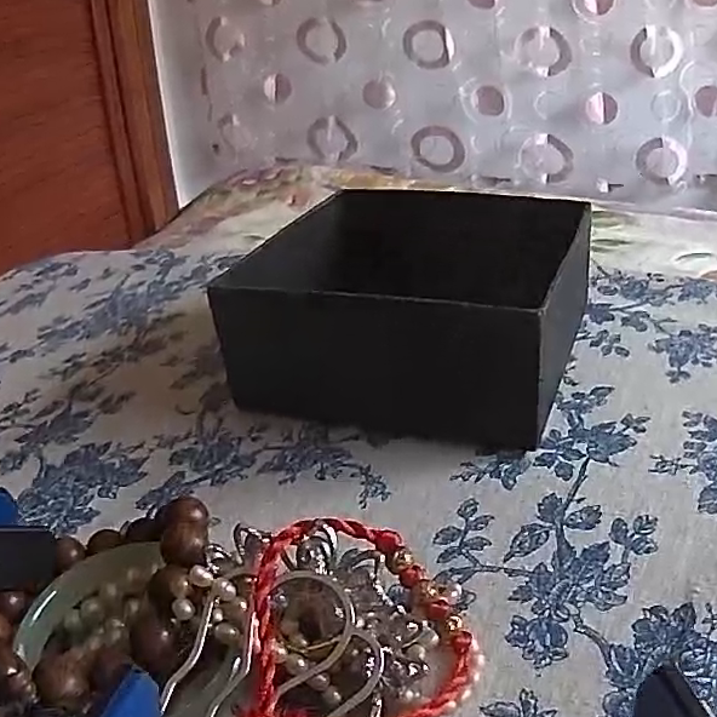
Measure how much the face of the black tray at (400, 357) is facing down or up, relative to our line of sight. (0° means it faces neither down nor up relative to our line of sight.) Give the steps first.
Normal (right, down, forward): [-0.38, 0.48, -0.79]
Result: down by 30°
